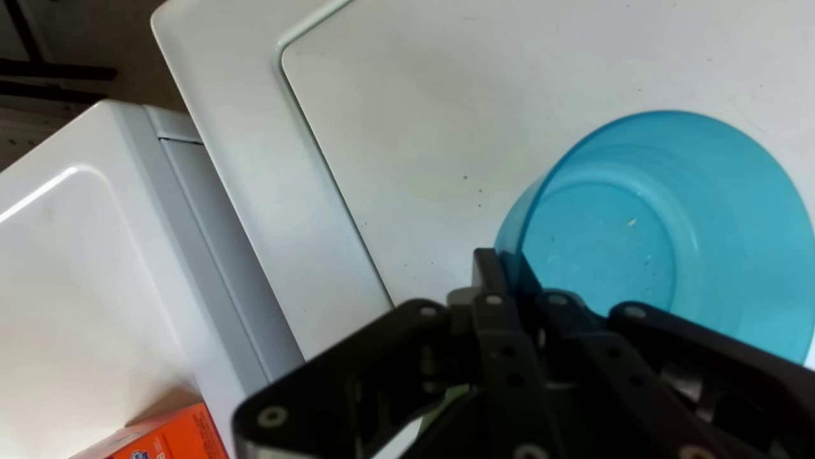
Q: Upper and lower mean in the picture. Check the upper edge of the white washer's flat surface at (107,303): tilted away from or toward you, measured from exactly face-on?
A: Toward me
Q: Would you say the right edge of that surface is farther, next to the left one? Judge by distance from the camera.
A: No
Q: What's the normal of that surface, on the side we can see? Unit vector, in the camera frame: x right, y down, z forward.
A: (-0.29, 0.07, -0.96)
